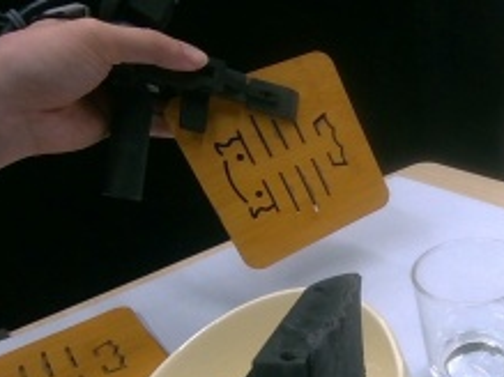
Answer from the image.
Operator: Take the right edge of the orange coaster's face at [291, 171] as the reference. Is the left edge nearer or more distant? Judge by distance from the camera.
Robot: nearer
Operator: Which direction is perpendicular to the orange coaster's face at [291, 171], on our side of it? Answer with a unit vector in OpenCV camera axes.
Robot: x=0.19, y=-0.06, z=-0.98
